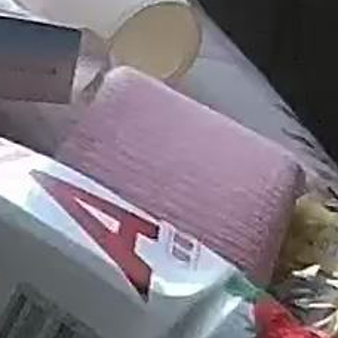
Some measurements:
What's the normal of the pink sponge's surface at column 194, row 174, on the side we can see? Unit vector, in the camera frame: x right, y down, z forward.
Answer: x=0.20, y=-0.64, z=-0.74
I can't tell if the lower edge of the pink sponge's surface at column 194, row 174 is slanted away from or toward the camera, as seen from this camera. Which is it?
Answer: toward
